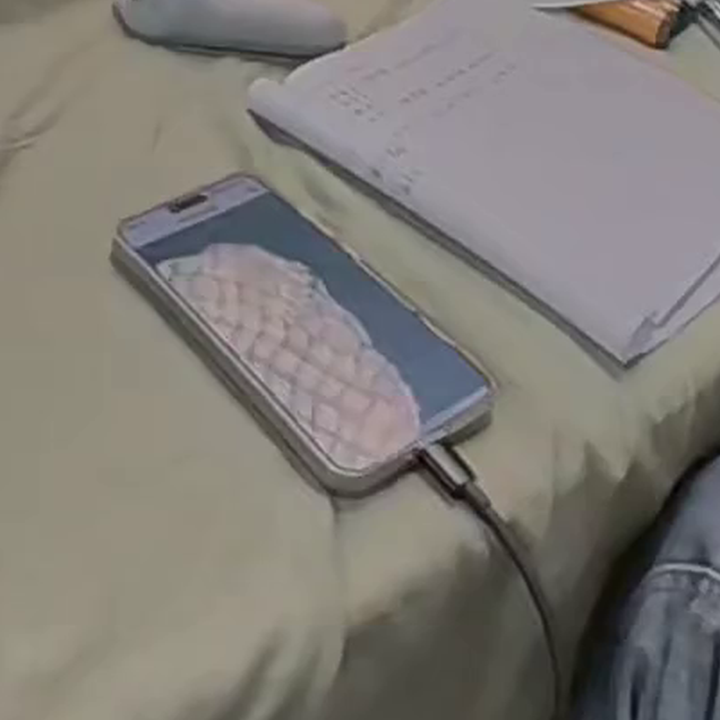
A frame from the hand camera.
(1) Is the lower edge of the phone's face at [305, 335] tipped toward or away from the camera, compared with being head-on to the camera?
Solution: Toward
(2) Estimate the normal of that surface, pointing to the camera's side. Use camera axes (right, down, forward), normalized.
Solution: x=0.11, y=-0.71, z=-0.69
